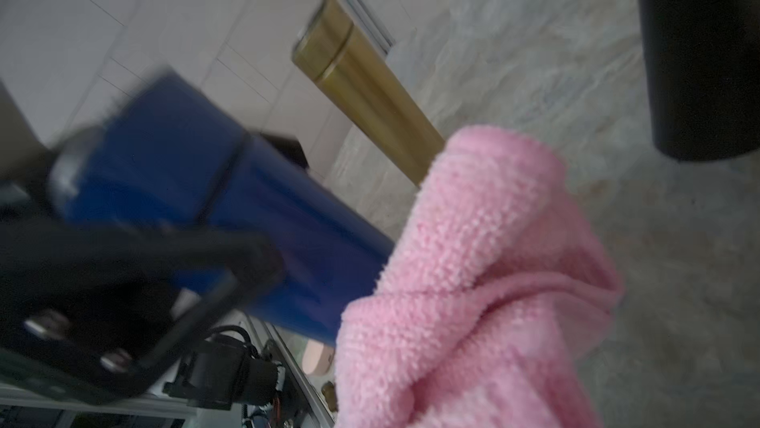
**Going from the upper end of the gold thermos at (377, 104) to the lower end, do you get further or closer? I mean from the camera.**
further

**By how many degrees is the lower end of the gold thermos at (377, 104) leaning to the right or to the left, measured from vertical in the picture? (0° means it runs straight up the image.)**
to the right by 40°

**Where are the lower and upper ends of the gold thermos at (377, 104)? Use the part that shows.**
(432, 171) and (308, 22)

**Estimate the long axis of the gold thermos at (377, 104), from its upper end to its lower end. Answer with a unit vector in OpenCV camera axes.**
x=0.65, y=0.50, z=0.57

